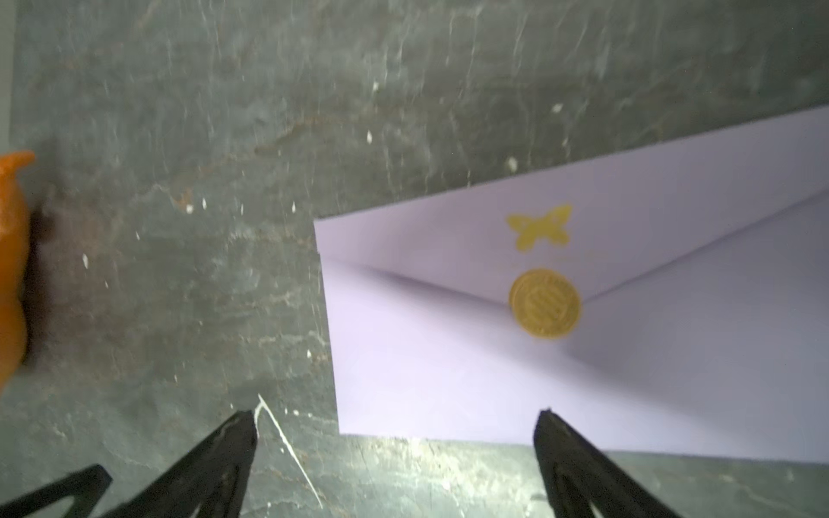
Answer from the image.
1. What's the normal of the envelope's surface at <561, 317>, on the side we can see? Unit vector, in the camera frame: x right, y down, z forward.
[-0.28, 0.01, -0.96]
